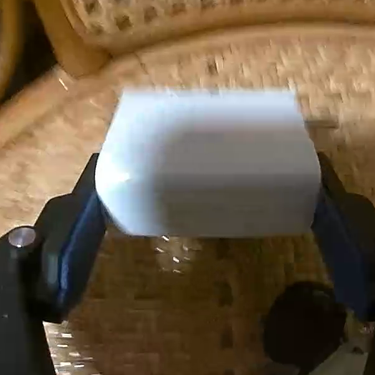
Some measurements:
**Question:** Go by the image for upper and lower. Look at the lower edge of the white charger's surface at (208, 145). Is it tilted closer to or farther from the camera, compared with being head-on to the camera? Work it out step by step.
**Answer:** Normal (right, down, forward): [-0.01, -0.55, -0.83]
Result: Closer.

